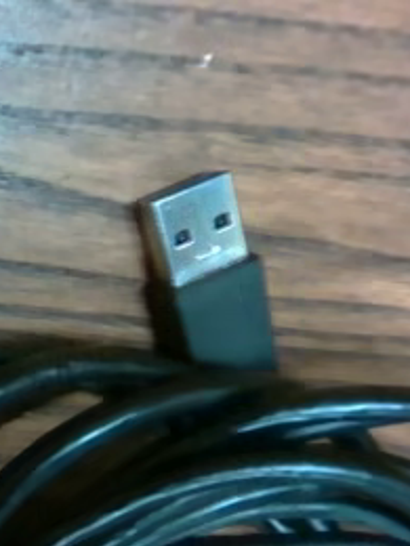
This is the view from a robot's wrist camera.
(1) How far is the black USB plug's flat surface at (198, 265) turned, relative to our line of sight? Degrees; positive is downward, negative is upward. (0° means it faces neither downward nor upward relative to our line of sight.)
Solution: 8
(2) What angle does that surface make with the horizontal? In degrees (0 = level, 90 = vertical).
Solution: 3 degrees.
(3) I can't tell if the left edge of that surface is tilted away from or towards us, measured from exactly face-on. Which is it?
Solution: Towards.
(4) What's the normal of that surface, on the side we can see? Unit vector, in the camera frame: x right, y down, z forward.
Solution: [0.55, 0.13, -0.82]
